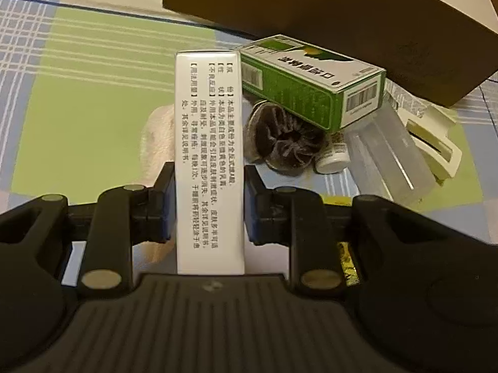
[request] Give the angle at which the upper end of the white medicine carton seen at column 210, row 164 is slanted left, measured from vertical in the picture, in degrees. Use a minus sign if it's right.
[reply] 3
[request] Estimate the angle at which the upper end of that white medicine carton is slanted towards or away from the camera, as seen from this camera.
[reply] 2 degrees towards the camera
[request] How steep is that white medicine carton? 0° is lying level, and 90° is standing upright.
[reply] 20 degrees
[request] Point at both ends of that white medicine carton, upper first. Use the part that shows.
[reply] column 205, row 51 and column 215, row 275
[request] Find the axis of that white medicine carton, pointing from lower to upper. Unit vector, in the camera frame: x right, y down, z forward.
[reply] (-0.05, -0.99, -0.10)
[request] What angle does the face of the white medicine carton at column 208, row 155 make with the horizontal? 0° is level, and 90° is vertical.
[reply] 26 degrees
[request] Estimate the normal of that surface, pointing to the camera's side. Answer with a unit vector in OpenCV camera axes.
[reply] (0.10, 0.09, -0.99)
